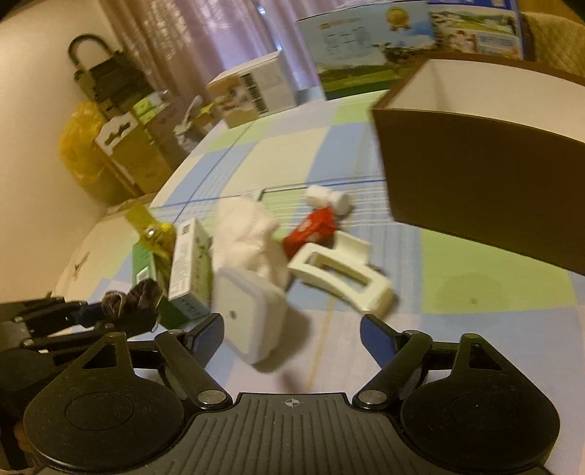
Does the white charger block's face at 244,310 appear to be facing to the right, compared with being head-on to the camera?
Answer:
No
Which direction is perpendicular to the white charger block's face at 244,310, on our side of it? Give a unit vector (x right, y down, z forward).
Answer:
(-0.59, -0.02, -0.81)
